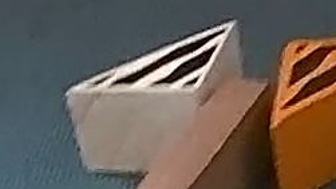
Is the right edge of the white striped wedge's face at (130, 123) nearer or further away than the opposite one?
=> nearer
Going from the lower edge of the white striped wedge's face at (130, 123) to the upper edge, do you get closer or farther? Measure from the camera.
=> closer
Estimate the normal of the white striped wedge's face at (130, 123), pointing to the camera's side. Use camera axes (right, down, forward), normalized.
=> (-0.35, 0.53, -0.77)
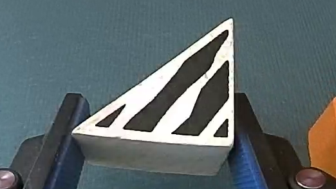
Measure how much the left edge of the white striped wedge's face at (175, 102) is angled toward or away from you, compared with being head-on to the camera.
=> 2 degrees toward
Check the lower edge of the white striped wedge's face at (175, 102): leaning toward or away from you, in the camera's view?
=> toward
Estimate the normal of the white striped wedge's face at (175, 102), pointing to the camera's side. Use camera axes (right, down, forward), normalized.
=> (0.02, -0.48, -0.88)
